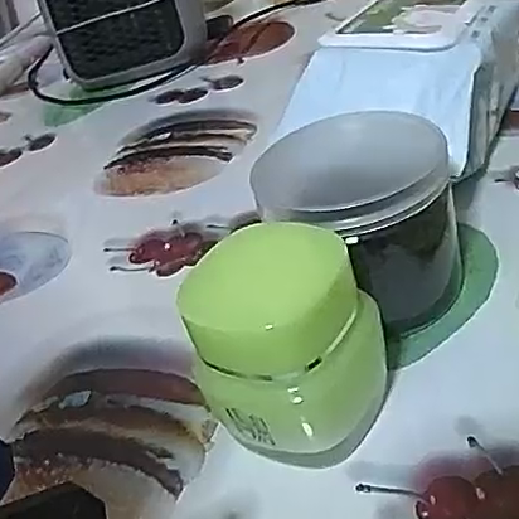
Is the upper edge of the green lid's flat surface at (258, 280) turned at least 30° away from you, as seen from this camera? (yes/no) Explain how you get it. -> Normal (right, down, forward): [-0.28, -0.75, -0.59]
Result: yes
